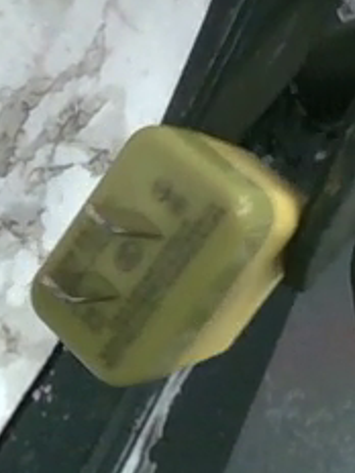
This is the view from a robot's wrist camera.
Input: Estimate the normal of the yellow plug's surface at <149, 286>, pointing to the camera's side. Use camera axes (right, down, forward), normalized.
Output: x=-0.35, y=0.21, z=-0.91
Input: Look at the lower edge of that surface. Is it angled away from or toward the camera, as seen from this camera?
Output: away from the camera
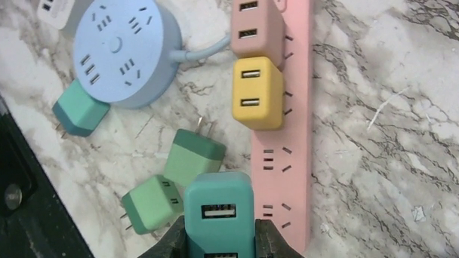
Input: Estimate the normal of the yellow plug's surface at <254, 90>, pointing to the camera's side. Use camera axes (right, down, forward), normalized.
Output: x=-0.38, y=-0.15, z=-0.91
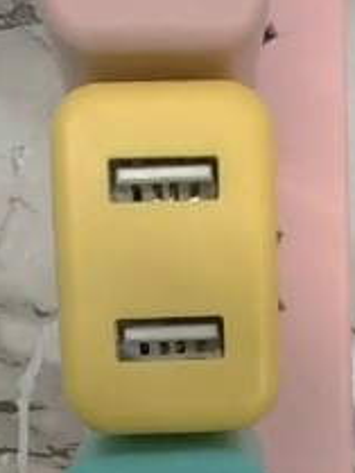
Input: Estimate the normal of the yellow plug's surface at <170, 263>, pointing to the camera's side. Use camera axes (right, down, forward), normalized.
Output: x=0.00, y=-0.08, z=-1.00
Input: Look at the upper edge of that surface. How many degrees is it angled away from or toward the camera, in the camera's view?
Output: away from the camera by 3°
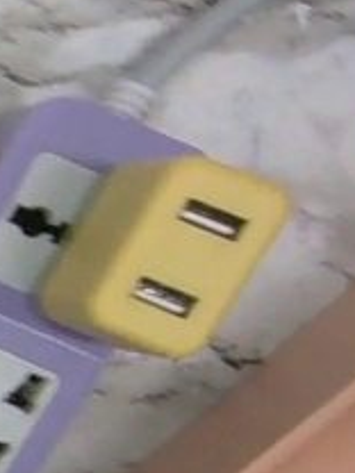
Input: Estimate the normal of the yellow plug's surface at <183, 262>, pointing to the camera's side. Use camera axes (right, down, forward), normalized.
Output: x=0.35, y=0.00, z=-0.94
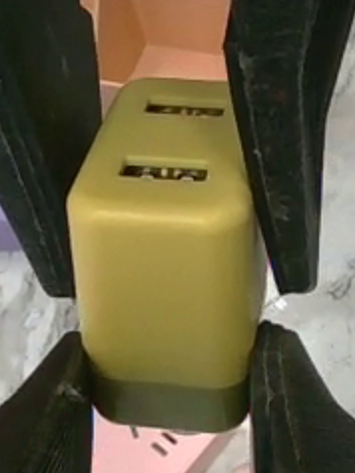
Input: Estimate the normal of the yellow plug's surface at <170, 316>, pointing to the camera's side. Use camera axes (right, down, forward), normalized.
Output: x=-0.15, y=0.56, z=-0.82
